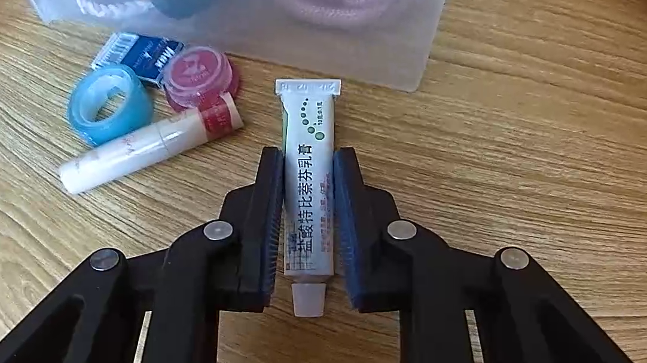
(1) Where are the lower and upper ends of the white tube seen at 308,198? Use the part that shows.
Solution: 307,316 and 308,79
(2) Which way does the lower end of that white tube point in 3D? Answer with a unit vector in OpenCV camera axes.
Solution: (0.01, 0.99, -0.14)
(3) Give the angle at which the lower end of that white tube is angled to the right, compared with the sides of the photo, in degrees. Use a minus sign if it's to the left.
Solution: 0
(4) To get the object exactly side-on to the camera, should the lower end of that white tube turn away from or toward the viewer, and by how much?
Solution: Turn it away from the viewer by 6 deg.
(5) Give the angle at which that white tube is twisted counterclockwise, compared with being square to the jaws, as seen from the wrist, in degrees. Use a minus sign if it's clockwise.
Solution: 0
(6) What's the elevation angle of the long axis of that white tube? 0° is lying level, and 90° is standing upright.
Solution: 14 deg.
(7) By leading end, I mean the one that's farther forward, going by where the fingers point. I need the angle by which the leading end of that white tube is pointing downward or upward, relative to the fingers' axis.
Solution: Up by 50 deg.
